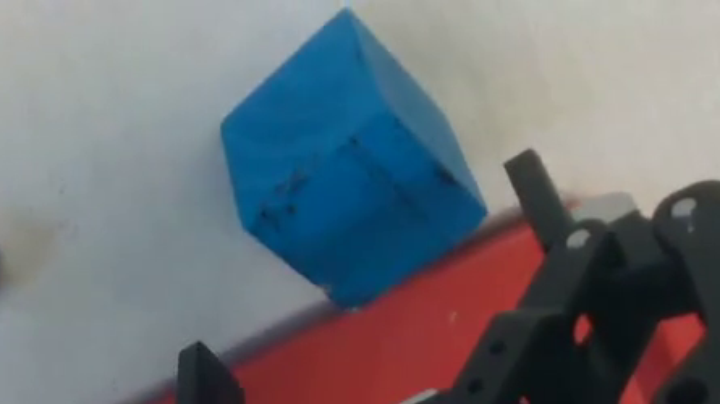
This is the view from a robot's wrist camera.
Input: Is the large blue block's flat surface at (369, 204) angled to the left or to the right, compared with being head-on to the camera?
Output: To the right.
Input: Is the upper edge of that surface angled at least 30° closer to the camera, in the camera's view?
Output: Yes.
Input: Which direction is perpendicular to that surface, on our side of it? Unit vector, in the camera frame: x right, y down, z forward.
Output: x=0.15, y=0.67, z=-0.72
